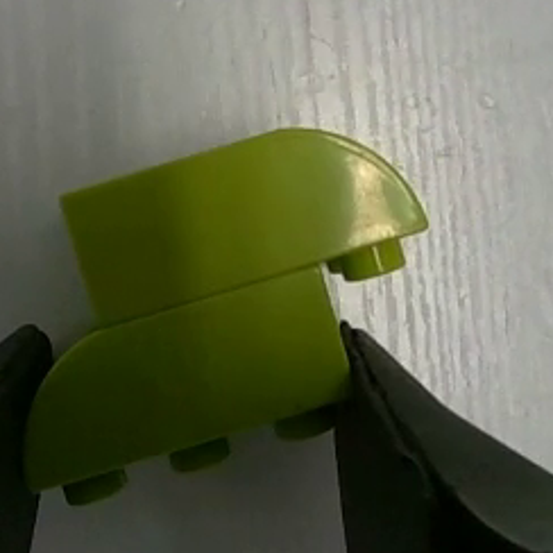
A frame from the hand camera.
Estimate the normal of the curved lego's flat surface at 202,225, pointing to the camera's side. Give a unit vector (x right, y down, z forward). (0.01, 0.09, -1.00)
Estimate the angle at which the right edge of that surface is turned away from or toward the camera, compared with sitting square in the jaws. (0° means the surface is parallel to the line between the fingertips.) toward by 2°
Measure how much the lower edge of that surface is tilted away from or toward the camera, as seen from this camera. away by 2°
